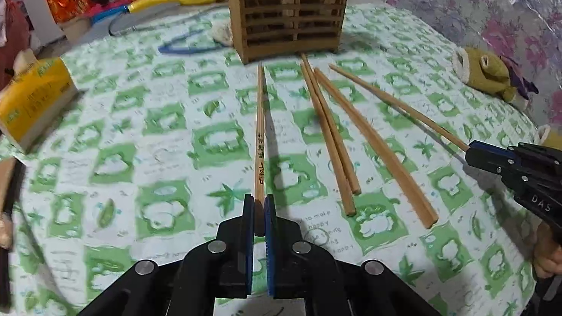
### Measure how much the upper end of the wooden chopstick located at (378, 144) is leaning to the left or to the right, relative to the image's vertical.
Left by 38°

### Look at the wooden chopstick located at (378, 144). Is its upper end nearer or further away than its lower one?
Further away

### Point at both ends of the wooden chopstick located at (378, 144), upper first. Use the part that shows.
(314, 70) and (433, 224)

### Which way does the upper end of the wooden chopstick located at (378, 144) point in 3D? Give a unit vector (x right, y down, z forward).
[-0.37, -0.74, 0.55]

